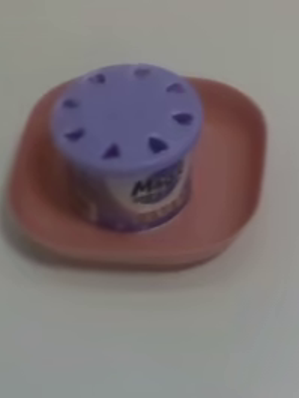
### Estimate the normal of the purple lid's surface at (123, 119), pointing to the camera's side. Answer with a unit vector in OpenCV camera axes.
[-0.02, -0.67, -0.74]

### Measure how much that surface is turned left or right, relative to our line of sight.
Left by 3 deg

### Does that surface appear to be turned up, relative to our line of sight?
Yes

